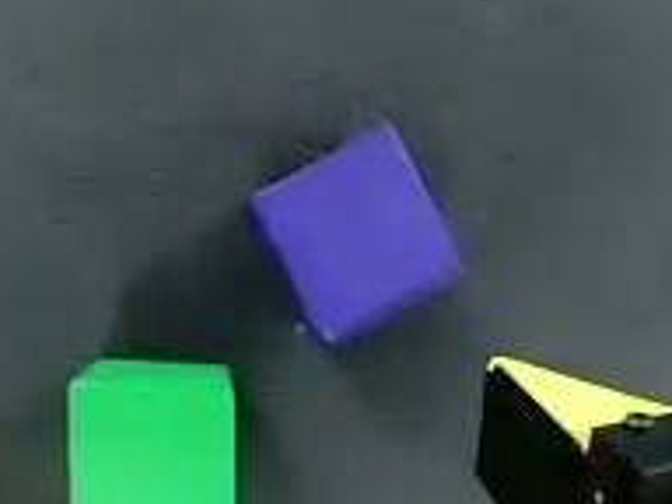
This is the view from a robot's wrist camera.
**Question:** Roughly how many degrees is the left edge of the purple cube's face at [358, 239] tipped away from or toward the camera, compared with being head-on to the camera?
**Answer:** 11° toward

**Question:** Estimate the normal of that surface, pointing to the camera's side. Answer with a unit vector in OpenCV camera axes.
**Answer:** [0.17, 0.01, -0.99]

